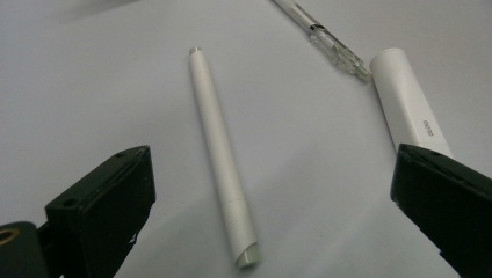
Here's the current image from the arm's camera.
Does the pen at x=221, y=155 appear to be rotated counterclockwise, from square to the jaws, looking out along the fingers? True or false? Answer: true
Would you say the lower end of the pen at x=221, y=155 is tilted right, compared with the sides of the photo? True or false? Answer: true
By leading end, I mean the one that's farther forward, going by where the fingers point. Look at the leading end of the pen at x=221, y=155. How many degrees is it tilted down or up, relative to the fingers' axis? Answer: up by 45 degrees
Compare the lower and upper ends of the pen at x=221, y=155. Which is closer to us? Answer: lower
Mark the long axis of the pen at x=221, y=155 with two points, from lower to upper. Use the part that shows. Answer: x=249, y=266 and x=194, y=47
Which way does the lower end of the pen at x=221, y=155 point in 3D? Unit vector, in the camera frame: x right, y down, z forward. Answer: [0.27, 0.86, -0.44]
